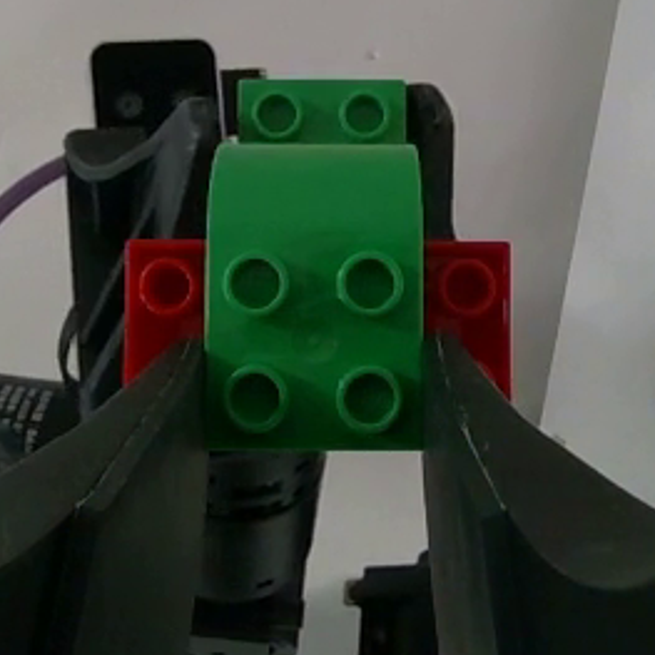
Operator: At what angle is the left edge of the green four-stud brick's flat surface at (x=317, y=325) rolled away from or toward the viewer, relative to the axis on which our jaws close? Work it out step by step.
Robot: Normal (right, down, forward): x=-0.02, y=-0.06, z=-1.00
Line between the fingertips: x=1.00, y=-0.01, z=-0.03
Result: 1° toward
